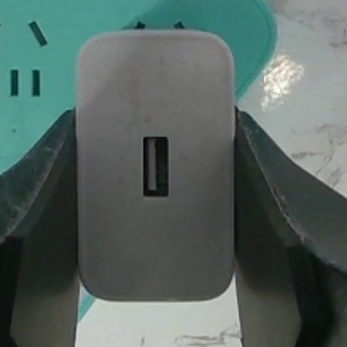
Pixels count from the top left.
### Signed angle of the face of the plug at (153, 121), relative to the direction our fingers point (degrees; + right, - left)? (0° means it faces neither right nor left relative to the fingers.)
-2

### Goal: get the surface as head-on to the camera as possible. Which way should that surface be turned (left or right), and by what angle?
Turn it right by 3°.

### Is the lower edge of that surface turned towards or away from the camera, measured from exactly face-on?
Away.

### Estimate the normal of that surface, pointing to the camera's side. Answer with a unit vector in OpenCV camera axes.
(-0.01, 0.32, -0.95)

